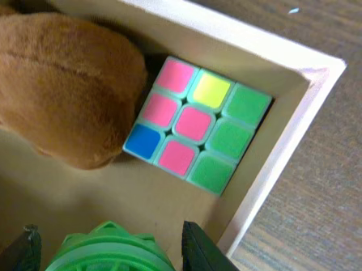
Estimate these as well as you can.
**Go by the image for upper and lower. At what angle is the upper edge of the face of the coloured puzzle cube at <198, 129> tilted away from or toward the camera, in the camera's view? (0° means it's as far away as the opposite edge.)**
Away from the camera by 7°.

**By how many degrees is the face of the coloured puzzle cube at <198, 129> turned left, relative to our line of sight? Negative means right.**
-6

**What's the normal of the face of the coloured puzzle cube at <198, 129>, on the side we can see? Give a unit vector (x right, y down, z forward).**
x=0.04, y=-0.09, z=-0.99

